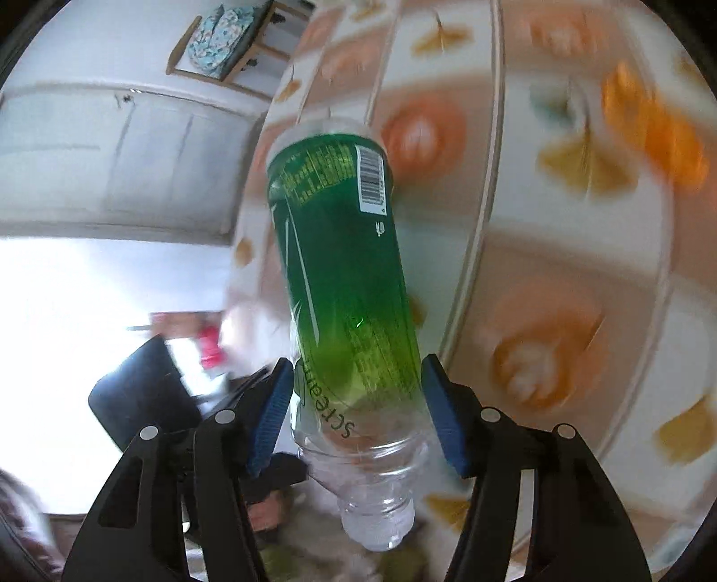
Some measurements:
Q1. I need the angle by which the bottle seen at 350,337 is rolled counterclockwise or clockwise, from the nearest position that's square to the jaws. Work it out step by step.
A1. Ends: upper 321,119; lower 384,550
Axis, lower to upper (right, down, forward): x=-0.14, y=-0.99, z=0.09
Fingers: x=-0.01, y=-0.23, z=0.97
Result: 9° counterclockwise

